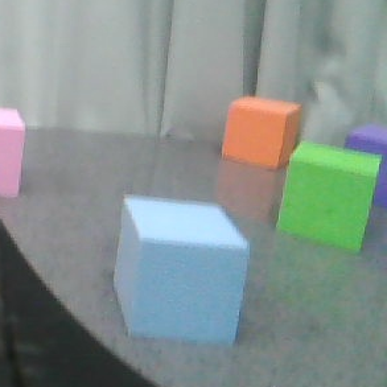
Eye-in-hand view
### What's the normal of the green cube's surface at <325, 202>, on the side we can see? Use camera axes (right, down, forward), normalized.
(-0.28, 0.26, -0.92)

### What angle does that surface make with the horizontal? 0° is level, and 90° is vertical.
90°.

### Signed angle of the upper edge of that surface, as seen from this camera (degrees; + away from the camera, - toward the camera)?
-16

